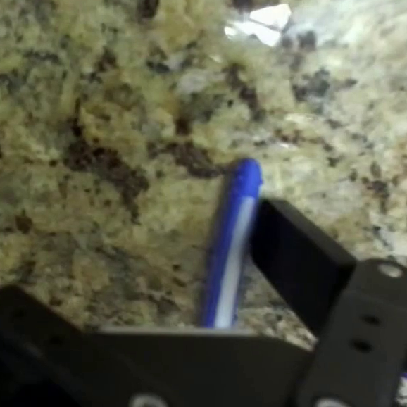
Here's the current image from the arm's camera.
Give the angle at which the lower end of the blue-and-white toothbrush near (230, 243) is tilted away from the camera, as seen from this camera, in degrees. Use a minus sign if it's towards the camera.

22

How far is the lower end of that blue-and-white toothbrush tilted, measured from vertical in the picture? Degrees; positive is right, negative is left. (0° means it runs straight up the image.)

-12

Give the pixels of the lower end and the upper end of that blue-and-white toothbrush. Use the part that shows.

(212, 330) and (248, 158)

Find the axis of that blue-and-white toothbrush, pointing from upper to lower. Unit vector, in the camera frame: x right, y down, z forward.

[-0.18, 0.93, 0.32]

